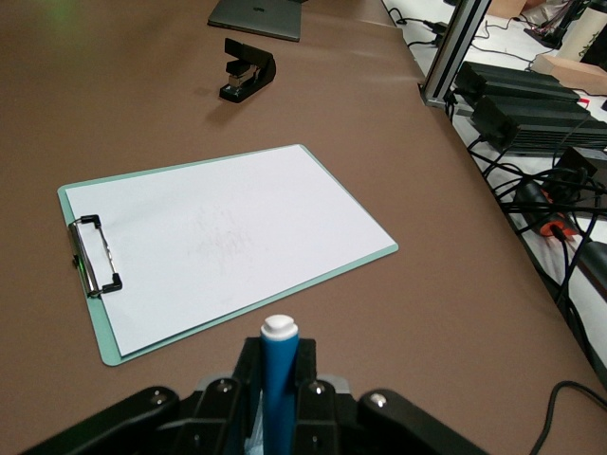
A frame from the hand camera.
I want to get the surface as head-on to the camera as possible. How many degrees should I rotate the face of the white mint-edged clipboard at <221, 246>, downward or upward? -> turn it 42 degrees down
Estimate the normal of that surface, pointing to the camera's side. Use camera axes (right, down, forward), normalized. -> [0.19, -0.71, -0.68]
